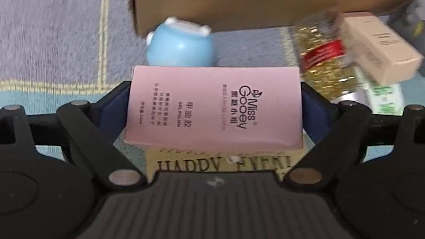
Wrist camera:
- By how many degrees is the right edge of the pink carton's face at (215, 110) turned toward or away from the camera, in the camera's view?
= toward by 2°
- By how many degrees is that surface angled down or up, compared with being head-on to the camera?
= up by 5°
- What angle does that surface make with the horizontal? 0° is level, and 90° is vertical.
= 15°
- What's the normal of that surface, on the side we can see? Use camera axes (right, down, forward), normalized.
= x=-0.04, y=-0.06, z=-1.00
